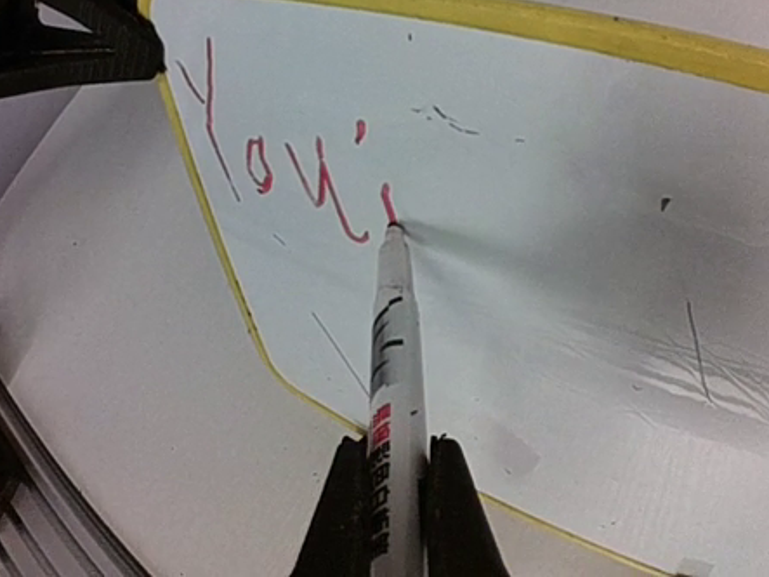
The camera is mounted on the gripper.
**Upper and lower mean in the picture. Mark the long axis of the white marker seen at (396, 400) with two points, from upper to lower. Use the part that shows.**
(397, 225) and (395, 576)

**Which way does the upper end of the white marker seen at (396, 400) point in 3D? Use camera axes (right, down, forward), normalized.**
x=0.02, y=-0.59, z=0.81

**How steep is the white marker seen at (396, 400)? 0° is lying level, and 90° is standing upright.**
31°.

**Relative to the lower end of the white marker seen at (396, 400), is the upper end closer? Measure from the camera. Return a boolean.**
False

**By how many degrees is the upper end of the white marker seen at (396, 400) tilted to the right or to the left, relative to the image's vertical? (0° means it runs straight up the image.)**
0°.

